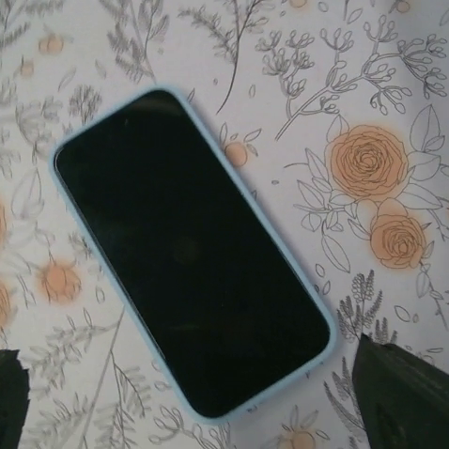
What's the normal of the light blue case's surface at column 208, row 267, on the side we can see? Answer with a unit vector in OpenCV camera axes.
[0.03, -0.15, -0.99]

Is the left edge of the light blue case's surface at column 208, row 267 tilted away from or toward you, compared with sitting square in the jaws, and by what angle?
Away by 1 degree.

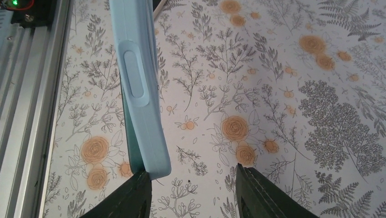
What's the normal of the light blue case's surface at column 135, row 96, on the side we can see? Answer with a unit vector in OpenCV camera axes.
[0.22, 0.17, -0.96]

